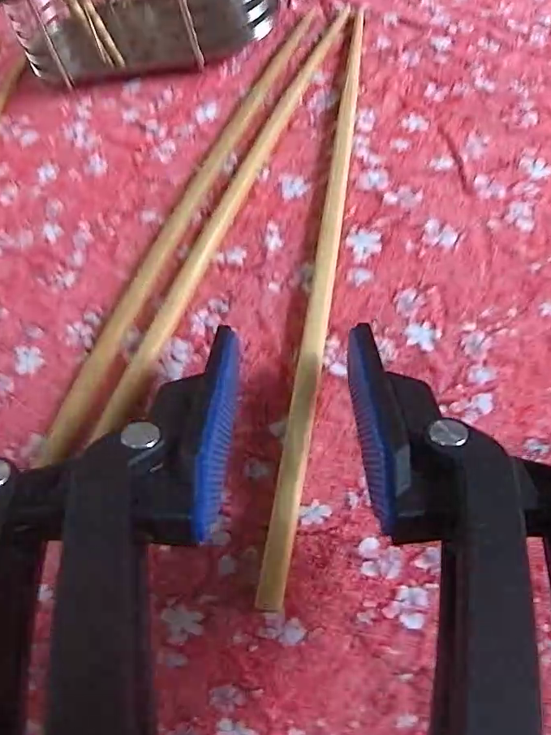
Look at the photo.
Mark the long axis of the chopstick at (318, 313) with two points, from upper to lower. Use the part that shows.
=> (360, 9) and (266, 611)
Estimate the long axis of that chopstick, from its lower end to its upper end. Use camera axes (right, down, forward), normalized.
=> [0.18, -0.92, 0.34]
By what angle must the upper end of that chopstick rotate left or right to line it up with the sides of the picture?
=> turn it left by 9°
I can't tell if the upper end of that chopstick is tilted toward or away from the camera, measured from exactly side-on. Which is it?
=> away from the camera
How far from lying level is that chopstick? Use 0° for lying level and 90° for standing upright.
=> 0°
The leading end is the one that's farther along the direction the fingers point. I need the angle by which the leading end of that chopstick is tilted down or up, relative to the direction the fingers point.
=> up by 38°
